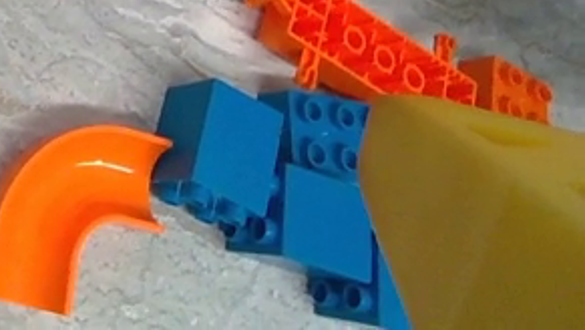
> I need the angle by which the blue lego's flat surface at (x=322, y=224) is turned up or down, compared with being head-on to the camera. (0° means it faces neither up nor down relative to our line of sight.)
2 deg up
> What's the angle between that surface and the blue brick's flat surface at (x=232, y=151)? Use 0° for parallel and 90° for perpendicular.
5 deg
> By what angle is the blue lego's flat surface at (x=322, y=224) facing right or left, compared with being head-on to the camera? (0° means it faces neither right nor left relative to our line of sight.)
43 deg right
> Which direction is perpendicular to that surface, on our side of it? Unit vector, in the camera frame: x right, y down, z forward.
(0.66, -0.07, -0.74)
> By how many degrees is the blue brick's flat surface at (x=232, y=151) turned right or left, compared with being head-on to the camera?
34 deg right
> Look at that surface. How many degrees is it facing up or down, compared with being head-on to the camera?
6 deg up
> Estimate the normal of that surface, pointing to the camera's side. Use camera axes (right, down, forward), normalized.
(0.60, -0.08, -0.80)
